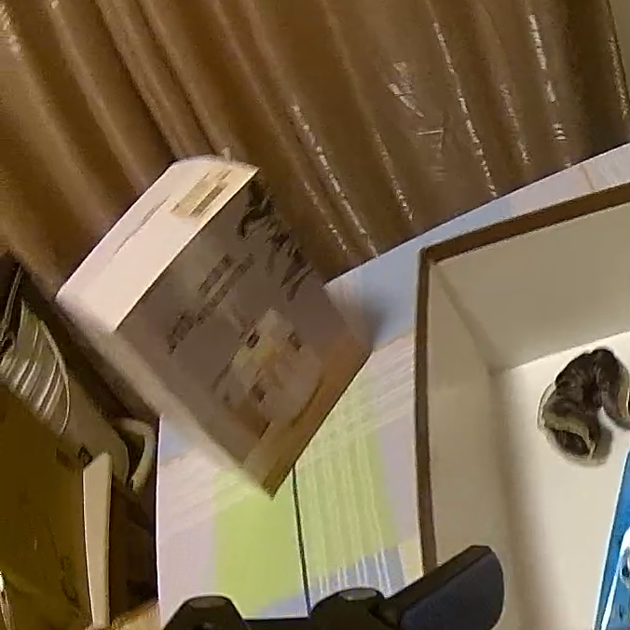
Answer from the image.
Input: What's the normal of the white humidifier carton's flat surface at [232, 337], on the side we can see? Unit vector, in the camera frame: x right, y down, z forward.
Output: x=0.62, y=0.18, z=-0.77
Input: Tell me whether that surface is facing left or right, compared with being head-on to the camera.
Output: right
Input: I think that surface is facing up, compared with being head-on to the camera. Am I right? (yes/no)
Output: no
